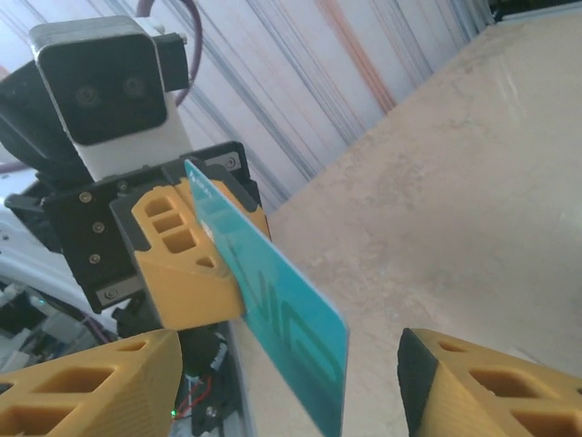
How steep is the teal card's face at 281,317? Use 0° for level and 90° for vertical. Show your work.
Normal (right, down, forward): [-0.83, 0.34, -0.43]
Up: [-0.60, -0.67, -0.44]
Result: 62 degrees.
